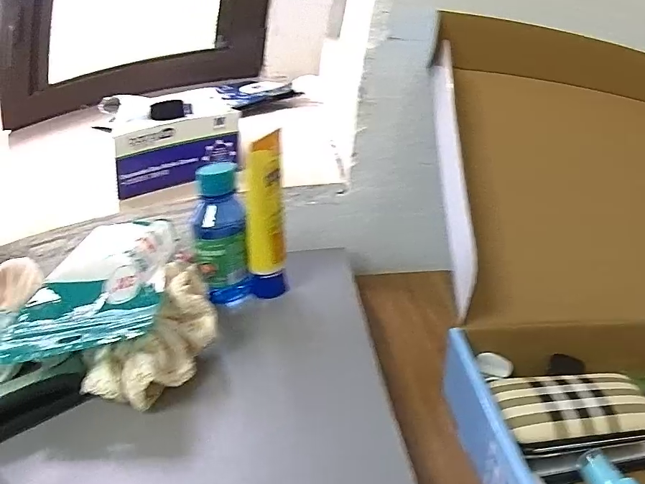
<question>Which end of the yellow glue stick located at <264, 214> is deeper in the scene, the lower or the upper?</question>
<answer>lower</answer>
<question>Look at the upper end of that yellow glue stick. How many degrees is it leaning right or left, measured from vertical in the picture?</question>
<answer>left by 2°</answer>
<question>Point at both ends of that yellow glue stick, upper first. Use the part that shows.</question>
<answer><264, 131> and <269, 297></answer>
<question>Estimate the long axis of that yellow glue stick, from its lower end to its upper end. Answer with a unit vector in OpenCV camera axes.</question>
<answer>(-0.03, -0.92, -0.40)</answer>
